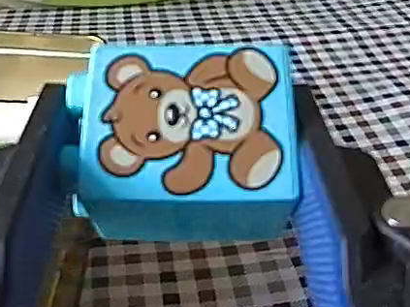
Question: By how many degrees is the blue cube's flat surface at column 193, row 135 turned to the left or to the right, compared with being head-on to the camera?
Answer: left by 1 degree

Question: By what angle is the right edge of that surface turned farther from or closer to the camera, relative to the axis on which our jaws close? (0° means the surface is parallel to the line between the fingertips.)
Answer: closer by 4 degrees

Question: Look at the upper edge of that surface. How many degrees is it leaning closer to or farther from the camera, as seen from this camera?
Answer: farther by 23 degrees

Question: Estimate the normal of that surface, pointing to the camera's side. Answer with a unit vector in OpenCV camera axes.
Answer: [0.00, -0.35, -0.94]

